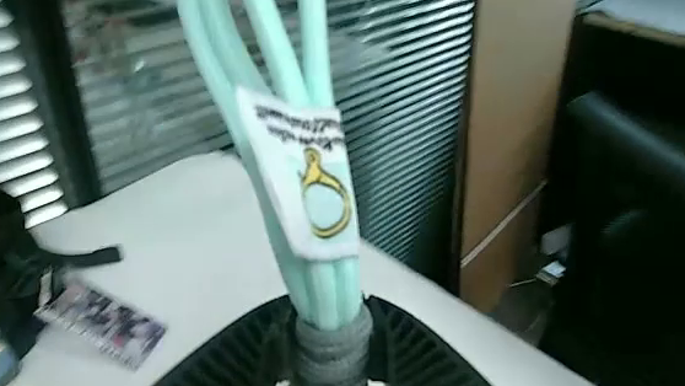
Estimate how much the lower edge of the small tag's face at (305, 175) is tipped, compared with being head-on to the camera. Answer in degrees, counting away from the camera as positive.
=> -6
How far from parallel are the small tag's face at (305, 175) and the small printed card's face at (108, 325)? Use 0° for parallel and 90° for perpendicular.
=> 37°
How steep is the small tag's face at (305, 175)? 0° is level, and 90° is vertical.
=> 54°
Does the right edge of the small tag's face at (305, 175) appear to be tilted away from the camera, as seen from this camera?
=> Yes
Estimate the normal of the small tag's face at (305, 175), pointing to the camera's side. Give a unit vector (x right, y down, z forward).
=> [0.47, -0.06, -0.88]
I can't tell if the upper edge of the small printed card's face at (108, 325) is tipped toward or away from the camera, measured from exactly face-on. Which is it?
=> Away from the camera
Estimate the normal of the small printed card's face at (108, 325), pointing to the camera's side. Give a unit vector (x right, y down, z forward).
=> [0.39, -0.64, -0.66]
